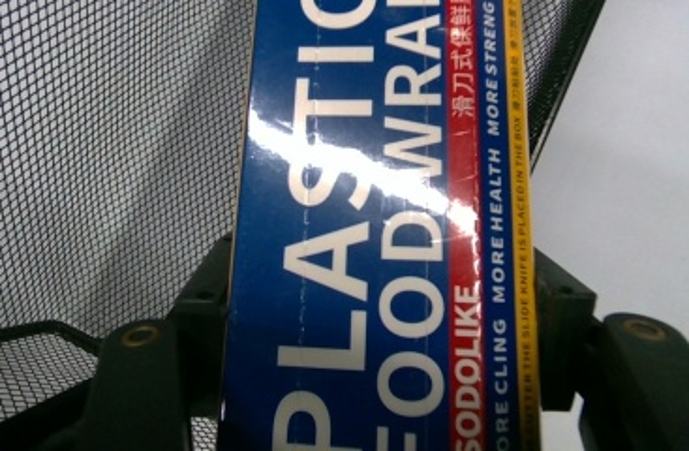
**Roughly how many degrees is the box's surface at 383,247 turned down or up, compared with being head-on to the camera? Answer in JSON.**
{"direction": "up", "degrees": 8}

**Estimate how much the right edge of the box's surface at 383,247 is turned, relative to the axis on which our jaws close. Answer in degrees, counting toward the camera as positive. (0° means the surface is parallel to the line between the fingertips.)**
5

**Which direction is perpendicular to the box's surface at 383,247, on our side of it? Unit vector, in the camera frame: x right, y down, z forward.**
(-0.06, -0.19, -0.98)

